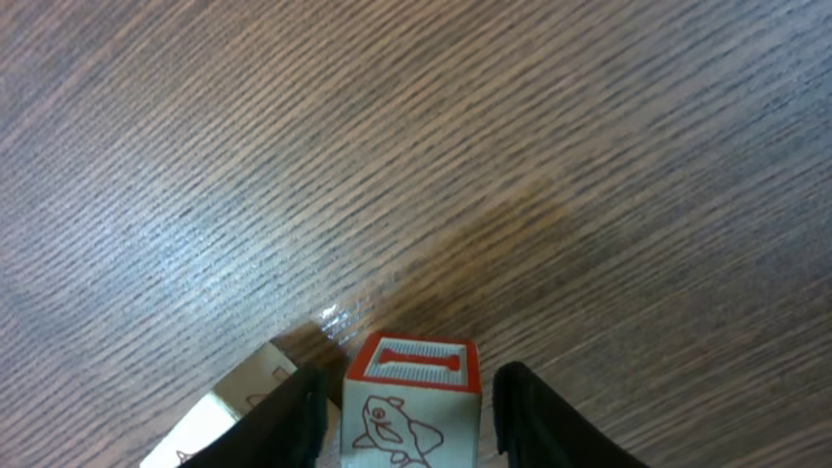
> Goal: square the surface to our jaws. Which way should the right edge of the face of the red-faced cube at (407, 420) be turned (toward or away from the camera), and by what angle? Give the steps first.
Normal (right, down, forward): x=-0.13, y=0.12, z=-0.98
Line between the fingertips: x=1.00, y=0.01, z=0.00
Result: turn it 8 deg away from the camera
